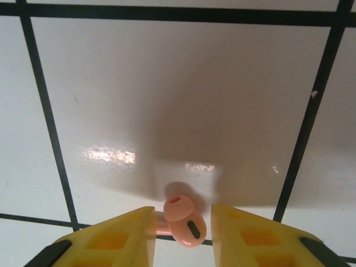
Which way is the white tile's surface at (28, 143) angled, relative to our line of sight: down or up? down
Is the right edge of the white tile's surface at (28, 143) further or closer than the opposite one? closer
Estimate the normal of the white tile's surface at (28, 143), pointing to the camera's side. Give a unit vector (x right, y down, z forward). (-0.12, 0.42, -0.90)
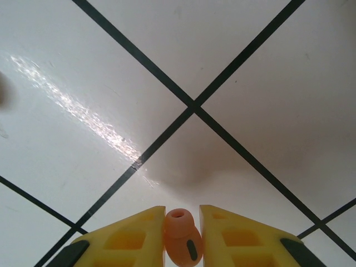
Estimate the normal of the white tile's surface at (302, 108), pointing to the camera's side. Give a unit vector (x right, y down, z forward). (-0.03, 0.36, -0.93)
